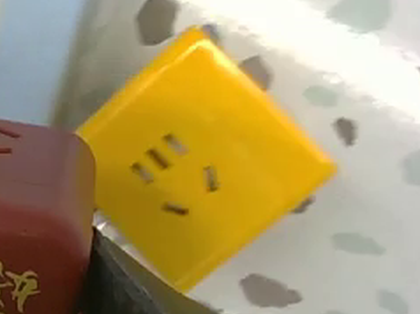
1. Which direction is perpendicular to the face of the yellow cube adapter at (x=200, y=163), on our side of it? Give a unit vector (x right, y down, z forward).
x=0.05, y=0.12, z=-0.99
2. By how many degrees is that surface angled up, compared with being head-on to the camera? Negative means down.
-7
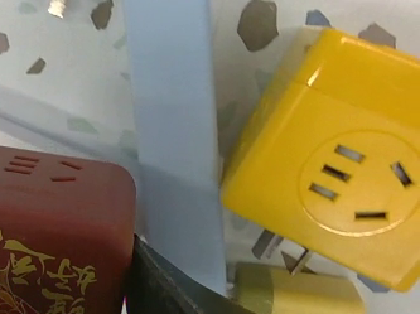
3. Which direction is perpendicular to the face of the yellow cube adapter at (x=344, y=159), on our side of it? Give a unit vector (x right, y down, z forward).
x=-0.04, y=0.23, z=-0.97
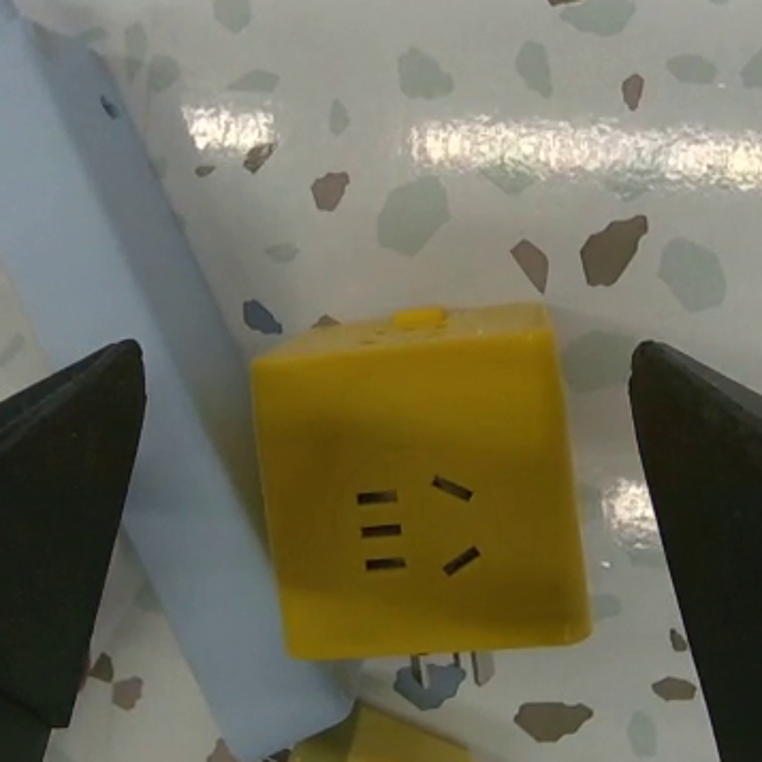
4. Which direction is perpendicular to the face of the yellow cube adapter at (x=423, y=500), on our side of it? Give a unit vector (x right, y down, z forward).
x=-0.15, y=0.17, z=-0.97
